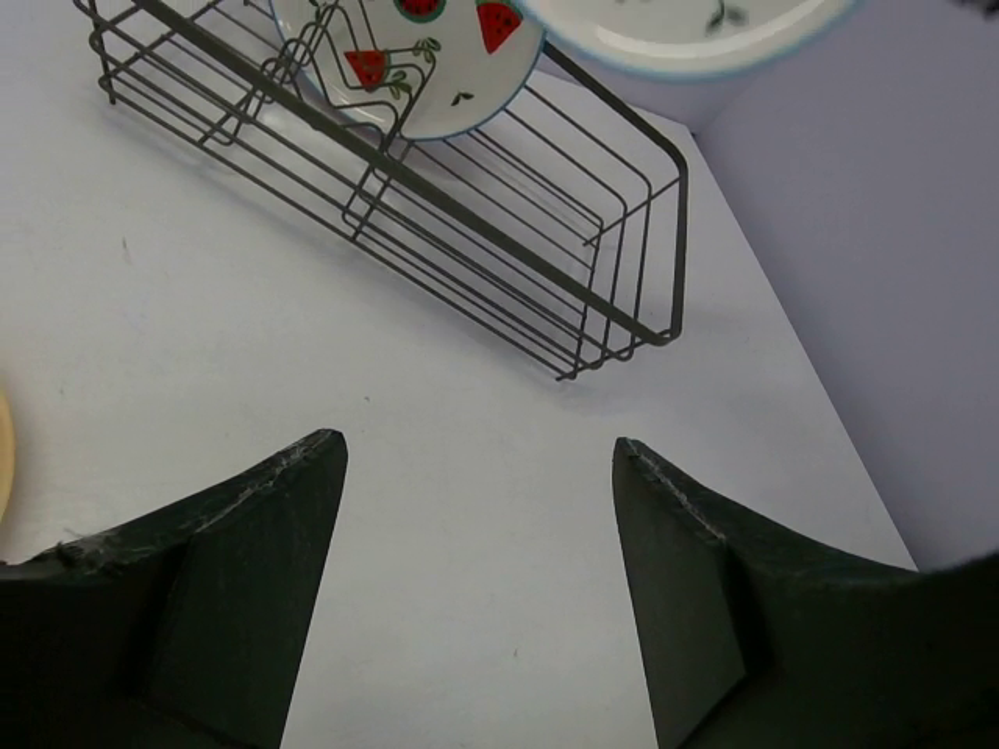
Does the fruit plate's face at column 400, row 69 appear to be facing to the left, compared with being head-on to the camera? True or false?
true
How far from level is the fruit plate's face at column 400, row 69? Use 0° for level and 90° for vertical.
72 degrees
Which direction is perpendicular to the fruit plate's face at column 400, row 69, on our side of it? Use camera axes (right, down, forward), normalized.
x=-0.11, y=0.52, z=-0.85
